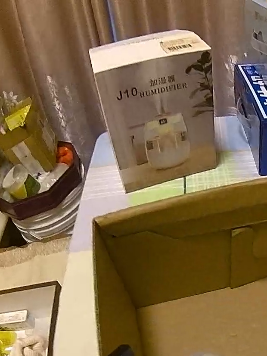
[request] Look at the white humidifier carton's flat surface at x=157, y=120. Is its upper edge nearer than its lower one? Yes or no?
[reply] yes
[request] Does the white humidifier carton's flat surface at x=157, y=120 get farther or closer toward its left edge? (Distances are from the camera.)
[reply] closer
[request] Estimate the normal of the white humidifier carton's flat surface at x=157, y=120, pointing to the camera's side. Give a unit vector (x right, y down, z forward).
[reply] (0.19, 0.56, -0.80)
